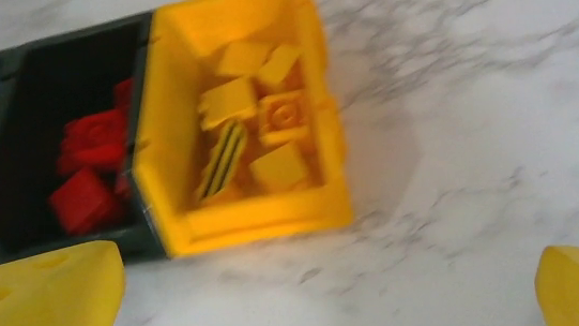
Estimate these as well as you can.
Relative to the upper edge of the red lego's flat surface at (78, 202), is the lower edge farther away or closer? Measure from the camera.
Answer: closer
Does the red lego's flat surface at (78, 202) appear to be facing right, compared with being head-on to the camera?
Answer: nope
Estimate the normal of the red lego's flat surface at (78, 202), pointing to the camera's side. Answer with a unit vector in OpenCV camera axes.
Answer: [-0.27, -0.36, -0.89]
